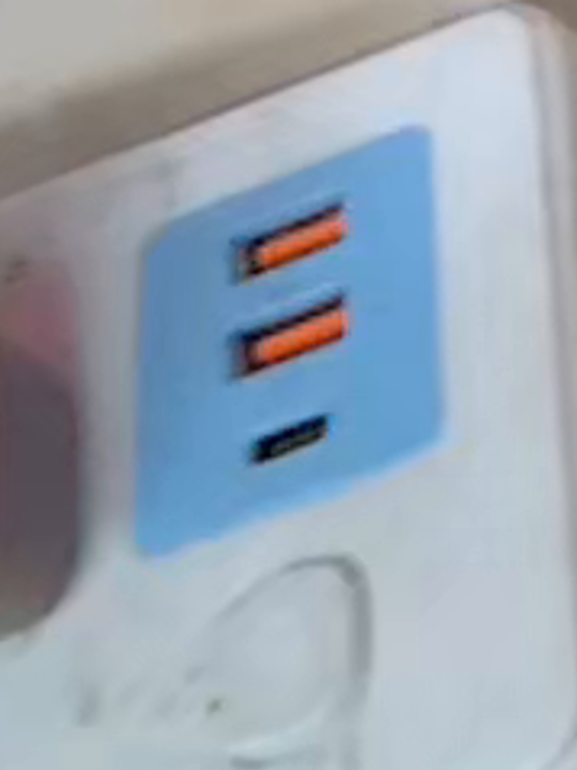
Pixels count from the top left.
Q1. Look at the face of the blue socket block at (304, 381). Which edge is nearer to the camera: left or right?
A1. right

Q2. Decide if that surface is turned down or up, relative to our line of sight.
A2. up

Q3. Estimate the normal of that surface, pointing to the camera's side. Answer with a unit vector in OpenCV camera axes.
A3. (-0.57, -0.30, -0.76)

